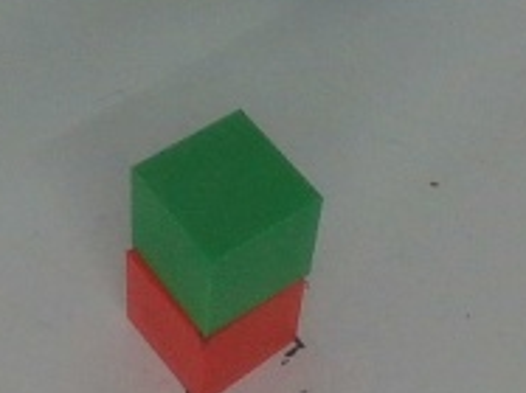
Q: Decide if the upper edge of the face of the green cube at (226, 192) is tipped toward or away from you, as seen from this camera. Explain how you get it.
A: Normal (right, down, forward): x=-0.01, y=-0.53, z=-0.85
Result: away from me
